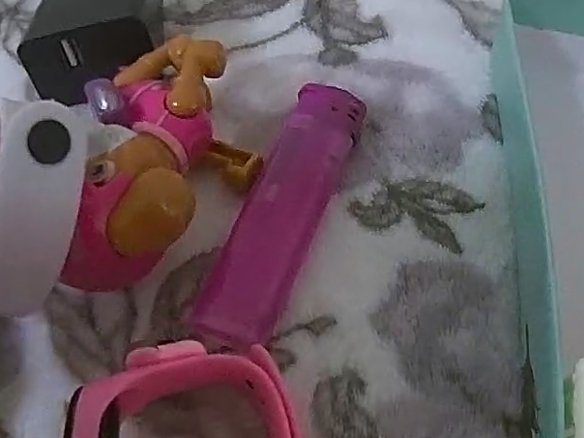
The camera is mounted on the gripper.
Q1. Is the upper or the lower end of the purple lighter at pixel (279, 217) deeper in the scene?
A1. the upper end

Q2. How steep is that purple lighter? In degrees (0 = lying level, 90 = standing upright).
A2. 2°

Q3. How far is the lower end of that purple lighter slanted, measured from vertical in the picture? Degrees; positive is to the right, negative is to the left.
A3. -25

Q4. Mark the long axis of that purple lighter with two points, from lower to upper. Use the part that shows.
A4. (219, 347) and (338, 87)

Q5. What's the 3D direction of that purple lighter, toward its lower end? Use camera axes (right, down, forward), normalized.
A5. x=-0.36, y=0.81, z=-0.46

